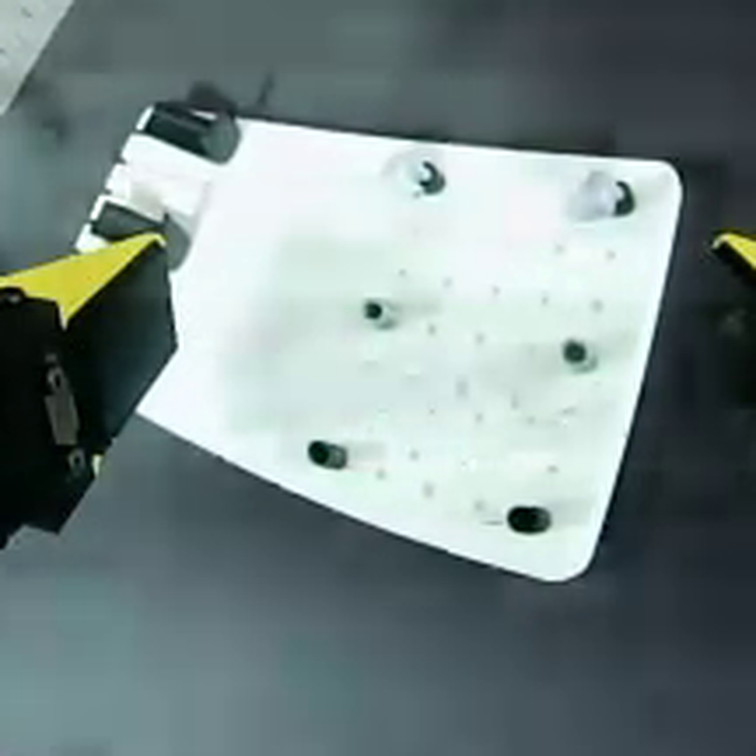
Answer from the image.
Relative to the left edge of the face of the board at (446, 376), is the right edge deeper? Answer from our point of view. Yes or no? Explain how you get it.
Normal (right, down, forward): (-0.46, -0.22, -0.86)
Result: no
